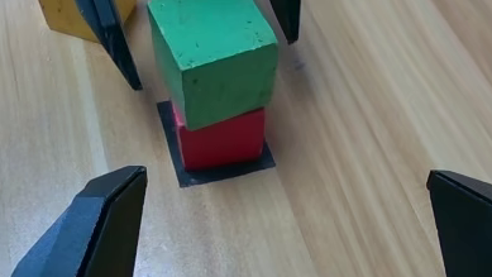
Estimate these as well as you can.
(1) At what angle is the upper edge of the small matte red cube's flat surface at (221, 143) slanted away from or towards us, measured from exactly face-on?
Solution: Towards us by 56°.
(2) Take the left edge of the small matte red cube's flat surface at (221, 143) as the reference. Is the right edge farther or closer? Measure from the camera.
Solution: Farther.
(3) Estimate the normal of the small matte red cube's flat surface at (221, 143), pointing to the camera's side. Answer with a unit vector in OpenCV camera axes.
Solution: x=0.24, y=0.81, z=-0.54
